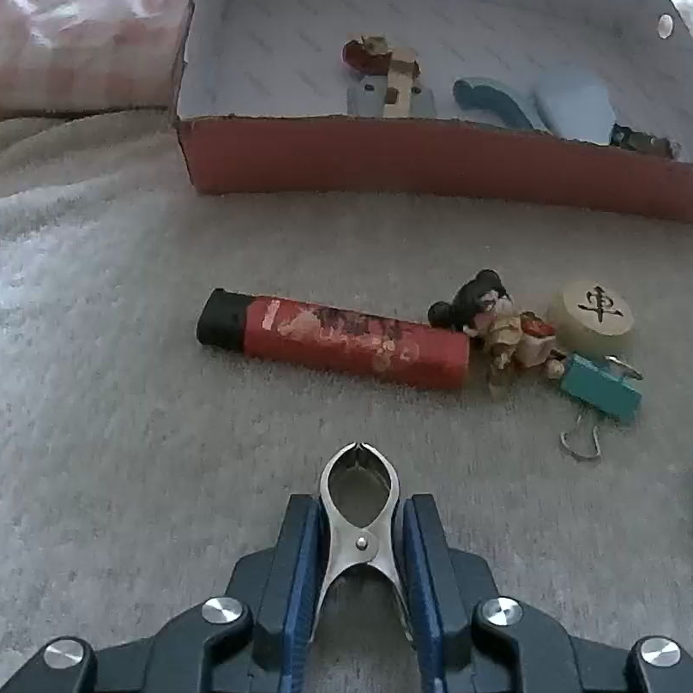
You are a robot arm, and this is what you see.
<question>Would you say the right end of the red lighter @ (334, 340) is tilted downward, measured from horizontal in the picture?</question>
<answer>Yes.</answer>
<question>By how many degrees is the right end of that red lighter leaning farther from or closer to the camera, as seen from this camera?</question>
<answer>Closer to the camera by 6 deg.</answer>
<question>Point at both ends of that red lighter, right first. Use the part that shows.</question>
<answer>(469, 367) and (198, 315)</answer>
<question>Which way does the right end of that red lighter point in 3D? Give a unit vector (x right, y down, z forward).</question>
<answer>x=0.98, y=0.19, z=-0.08</answer>
